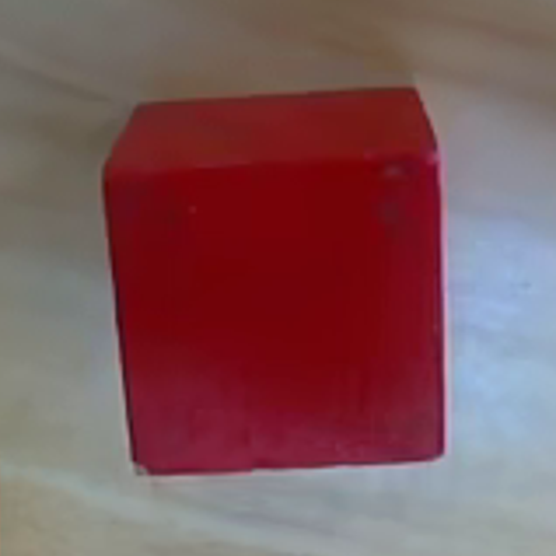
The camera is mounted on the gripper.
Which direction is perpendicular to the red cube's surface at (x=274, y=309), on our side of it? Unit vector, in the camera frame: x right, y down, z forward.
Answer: x=0.00, y=0.29, z=-0.96
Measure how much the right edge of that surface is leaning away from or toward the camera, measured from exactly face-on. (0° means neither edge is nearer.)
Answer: 0°.
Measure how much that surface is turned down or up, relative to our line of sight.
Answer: Down by 18°.
